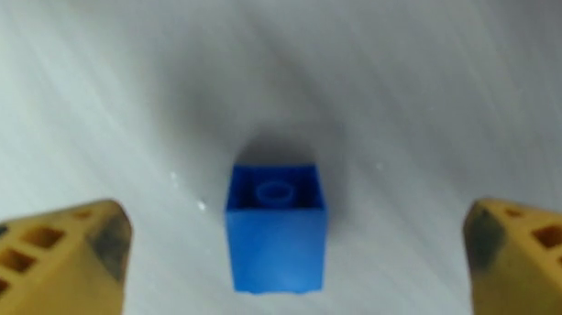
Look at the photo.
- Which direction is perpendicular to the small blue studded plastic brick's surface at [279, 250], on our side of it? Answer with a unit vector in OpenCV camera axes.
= [0.00, 0.43, -0.90]
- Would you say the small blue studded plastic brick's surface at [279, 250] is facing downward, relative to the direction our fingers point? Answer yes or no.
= No
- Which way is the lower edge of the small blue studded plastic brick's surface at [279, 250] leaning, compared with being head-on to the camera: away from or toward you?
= Away
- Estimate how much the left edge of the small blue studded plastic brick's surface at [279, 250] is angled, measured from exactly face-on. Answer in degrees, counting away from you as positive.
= 0
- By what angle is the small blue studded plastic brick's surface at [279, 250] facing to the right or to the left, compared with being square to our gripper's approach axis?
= Right by 3°
